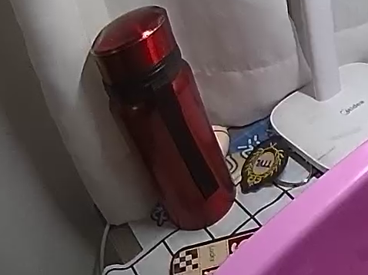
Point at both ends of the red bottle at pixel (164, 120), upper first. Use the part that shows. (125, 13) and (213, 223)
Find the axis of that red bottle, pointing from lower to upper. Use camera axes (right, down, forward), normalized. [-0.37, -0.79, -0.49]
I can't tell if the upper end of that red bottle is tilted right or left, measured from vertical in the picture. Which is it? Left
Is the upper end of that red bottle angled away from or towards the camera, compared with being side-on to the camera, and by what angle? Towards by 28 degrees
